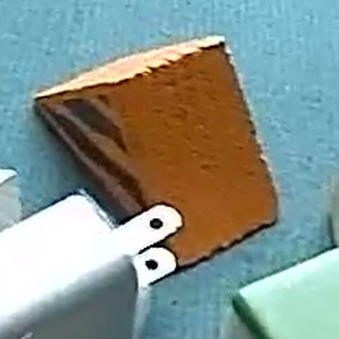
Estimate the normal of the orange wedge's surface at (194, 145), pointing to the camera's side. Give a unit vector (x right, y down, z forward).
[0.48, -0.03, -0.88]
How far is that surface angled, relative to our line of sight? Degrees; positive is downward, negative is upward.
-3
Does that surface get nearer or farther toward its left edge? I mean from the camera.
Nearer.
